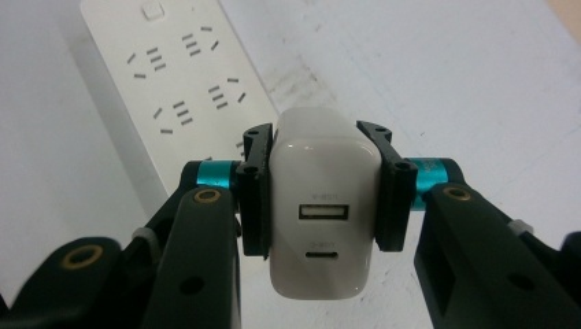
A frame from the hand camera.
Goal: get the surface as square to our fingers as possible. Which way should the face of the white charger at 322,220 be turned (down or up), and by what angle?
0°
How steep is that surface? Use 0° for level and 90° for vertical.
28°
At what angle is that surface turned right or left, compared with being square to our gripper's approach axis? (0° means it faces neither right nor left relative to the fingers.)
left by 1°
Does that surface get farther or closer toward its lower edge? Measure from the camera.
farther
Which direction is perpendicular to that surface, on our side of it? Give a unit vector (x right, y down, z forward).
[-0.01, 0.31, -0.95]
